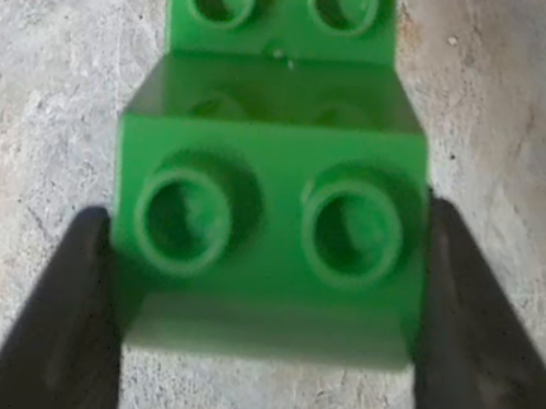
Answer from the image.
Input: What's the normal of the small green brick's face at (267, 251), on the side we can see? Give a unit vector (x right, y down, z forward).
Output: [-0.05, 0.38, -0.92]
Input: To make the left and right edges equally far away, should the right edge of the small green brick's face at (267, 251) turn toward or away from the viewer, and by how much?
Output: turn it 4 degrees away from the viewer
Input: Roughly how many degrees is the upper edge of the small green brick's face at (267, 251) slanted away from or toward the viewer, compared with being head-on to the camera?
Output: 25 degrees toward the viewer
